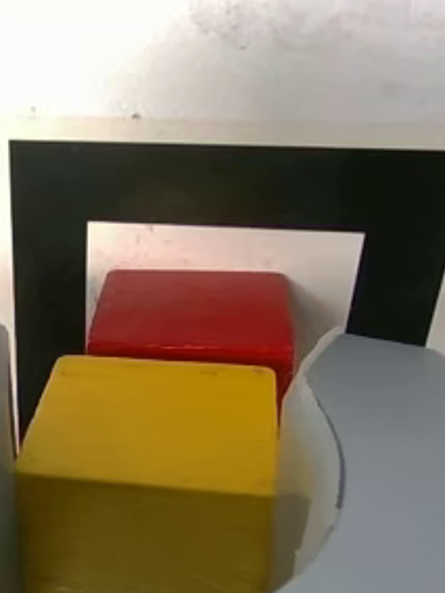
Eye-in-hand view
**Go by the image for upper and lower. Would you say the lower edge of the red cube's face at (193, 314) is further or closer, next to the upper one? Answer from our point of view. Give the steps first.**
Normal (right, down, forward): (0.06, -0.93, -0.36)
Result: closer

